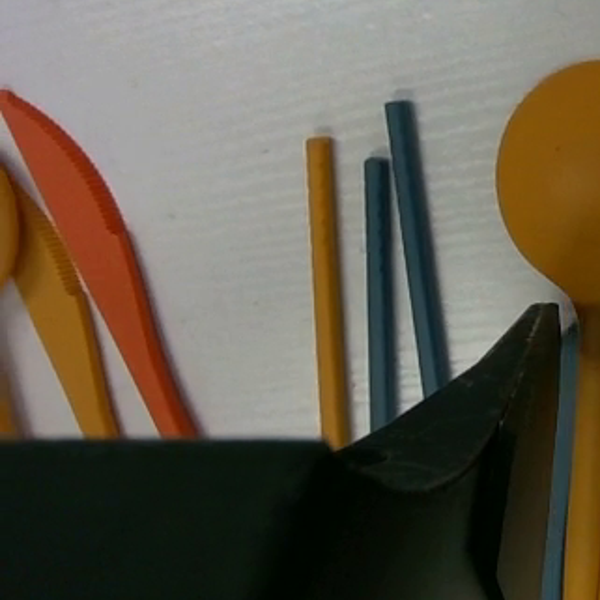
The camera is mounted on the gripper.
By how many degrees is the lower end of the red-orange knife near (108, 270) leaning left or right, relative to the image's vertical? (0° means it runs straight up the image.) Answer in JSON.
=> {"direction": "right", "degrees": 24}
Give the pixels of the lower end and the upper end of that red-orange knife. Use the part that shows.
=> (183, 441) and (27, 85)
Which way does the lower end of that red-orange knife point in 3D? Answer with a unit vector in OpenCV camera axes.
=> [0.34, 0.92, 0.21]
